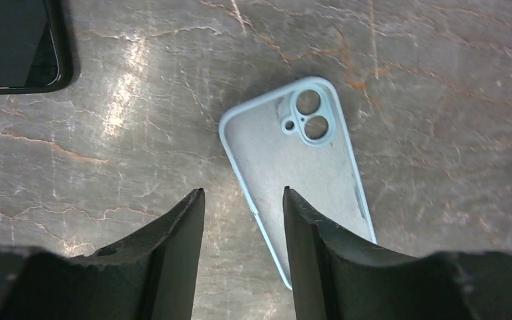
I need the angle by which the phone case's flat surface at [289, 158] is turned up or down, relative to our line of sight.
down by 19 degrees
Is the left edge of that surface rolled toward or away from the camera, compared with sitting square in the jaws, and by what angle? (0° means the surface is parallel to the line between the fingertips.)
toward the camera by 7 degrees
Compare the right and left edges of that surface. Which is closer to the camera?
the left edge
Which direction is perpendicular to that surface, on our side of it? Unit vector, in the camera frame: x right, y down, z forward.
[0.15, 0.33, -0.93]
